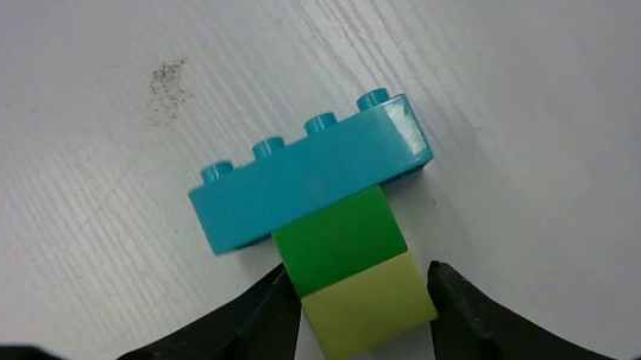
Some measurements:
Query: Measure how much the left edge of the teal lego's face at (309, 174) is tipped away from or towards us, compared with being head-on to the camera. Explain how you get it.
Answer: Normal (right, down, forward): (-0.15, -0.06, -0.99)
Result: 10 degrees away
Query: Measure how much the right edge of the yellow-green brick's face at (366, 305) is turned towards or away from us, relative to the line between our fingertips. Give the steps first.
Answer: Normal (right, down, forward): (-0.13, -0.06, -0.99)
Line between the fingertips: (0.99, -0.01, -0.11)
Result: 1 degree towards
